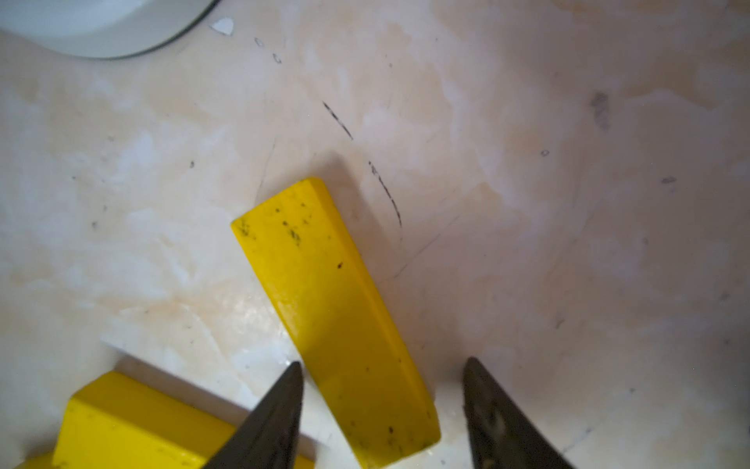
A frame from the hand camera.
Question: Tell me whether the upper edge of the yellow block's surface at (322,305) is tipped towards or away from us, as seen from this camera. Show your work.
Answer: Normal (right, down, forward): [0.00, 0.09, -1.00]
Result: towards us

